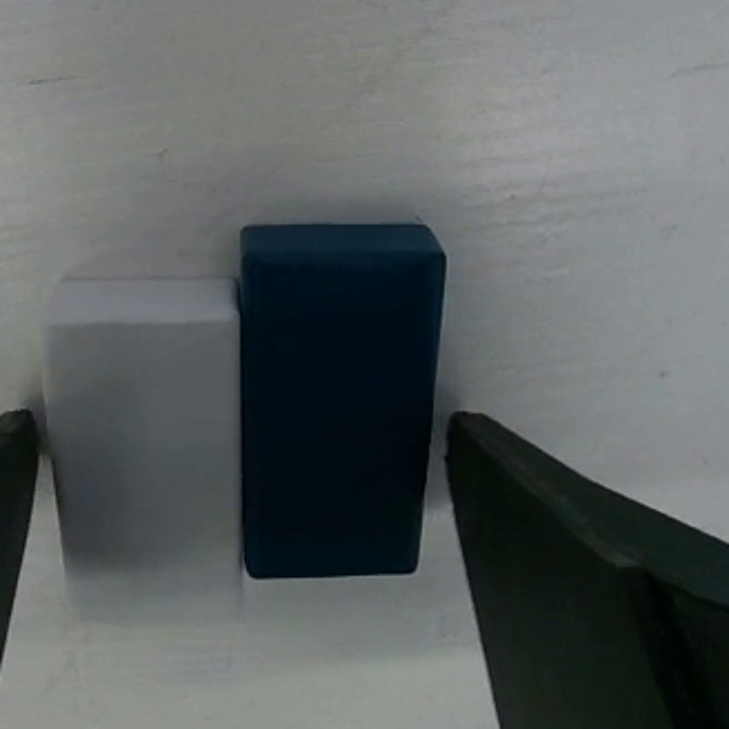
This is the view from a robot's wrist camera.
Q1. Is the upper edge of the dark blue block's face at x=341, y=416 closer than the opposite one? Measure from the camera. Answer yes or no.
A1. yes

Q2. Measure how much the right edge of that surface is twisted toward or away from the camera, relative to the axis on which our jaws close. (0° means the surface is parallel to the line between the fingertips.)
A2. 2° away

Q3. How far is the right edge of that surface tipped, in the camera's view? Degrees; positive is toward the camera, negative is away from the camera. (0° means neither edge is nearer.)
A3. -8

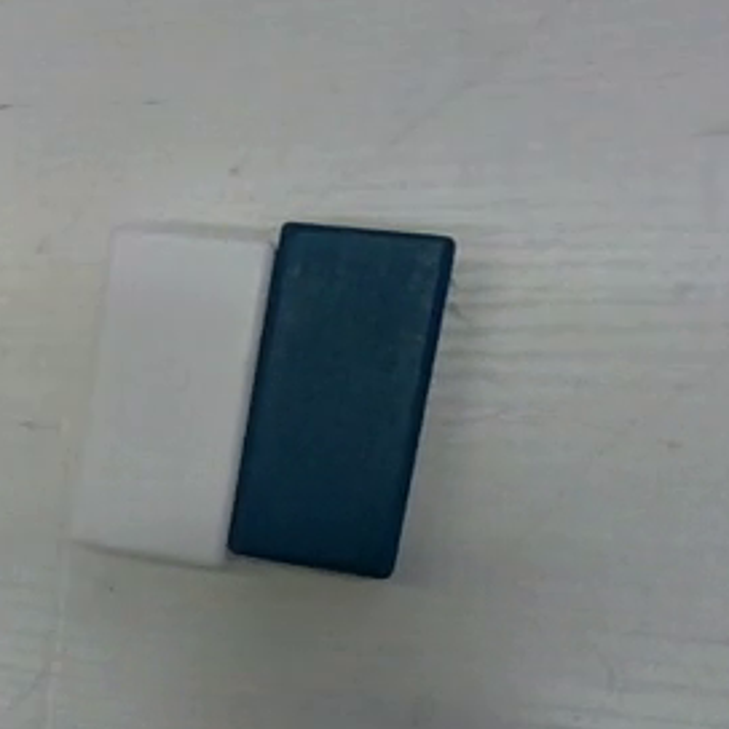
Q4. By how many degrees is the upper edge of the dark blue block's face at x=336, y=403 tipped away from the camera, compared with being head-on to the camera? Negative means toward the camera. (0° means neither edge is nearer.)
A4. 4

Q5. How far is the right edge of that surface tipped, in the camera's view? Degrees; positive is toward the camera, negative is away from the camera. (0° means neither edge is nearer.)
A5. 1

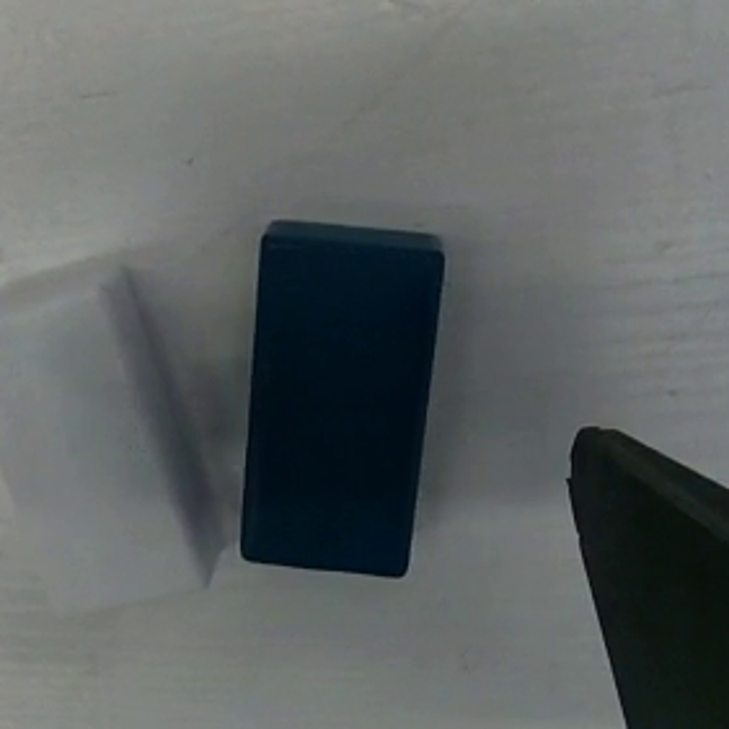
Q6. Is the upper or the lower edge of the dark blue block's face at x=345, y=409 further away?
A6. lower

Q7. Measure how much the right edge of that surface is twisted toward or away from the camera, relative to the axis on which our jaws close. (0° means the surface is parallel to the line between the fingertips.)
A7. 5° toward

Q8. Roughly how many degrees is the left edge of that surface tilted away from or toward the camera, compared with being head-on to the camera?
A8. 2° away

